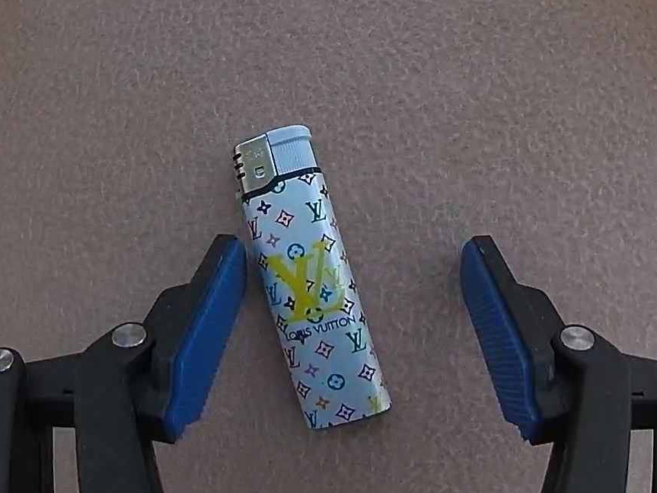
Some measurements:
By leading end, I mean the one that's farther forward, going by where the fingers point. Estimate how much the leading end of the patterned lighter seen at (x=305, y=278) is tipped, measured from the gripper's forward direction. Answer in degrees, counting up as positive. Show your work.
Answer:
Ends: upper (x=265, y=131); lower (x=350, y=422)
Axis, lower to upper (right, down, forward): (-0.28, -0.96, 0.05)
Fingers: (0.04, -0.49, 0.87)
Result: 58
